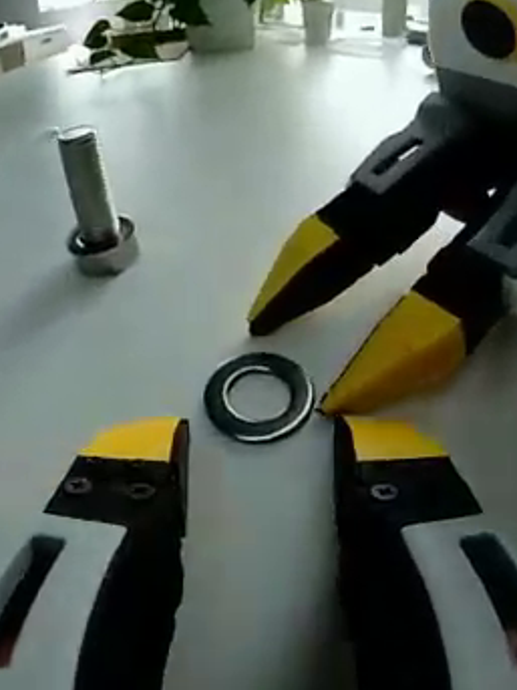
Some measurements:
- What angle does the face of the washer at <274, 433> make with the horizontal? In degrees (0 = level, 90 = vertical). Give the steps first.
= Normal (right, down, forward): x=-0.04, y=-0.64, z=-0.77
Up: x=-0.03, y=-0.66, z=-0.75
Result: 2°.
